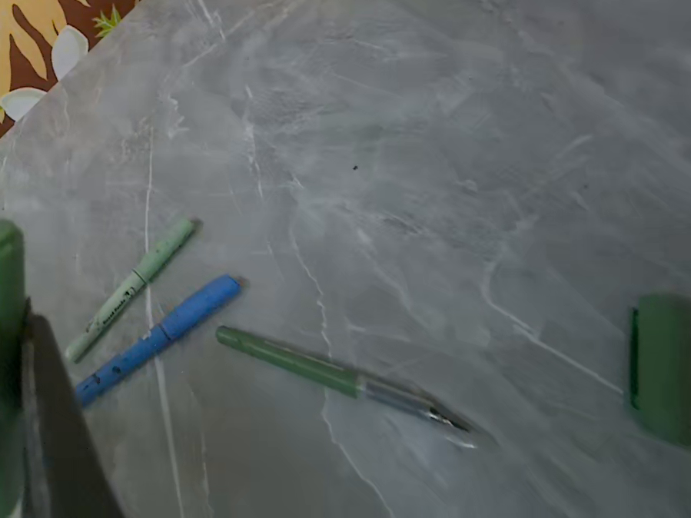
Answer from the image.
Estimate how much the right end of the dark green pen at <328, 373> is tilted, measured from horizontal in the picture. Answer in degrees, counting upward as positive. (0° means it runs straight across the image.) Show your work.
Ends: right <470, 425>; left <216, 332>
Result: -20

